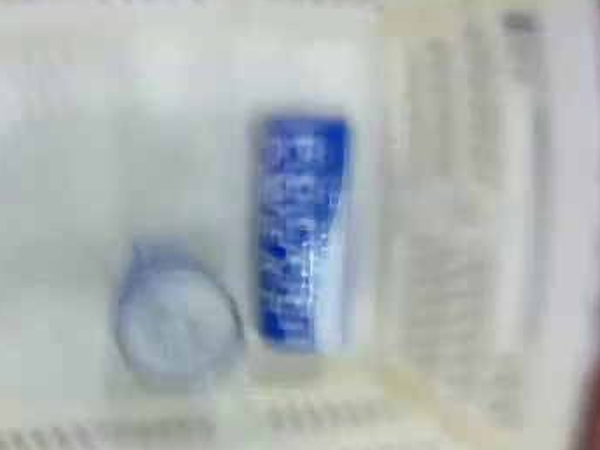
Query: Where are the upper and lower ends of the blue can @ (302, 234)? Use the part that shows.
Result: (303, 116) and (297, 352)
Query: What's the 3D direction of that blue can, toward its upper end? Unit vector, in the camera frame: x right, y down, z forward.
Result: x=0.03, y=-1.00, z=-0.06
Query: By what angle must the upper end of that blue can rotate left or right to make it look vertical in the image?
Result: turn it left by 1 deg
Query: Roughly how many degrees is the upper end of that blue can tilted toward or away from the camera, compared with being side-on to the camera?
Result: toward the camera by 4 deg
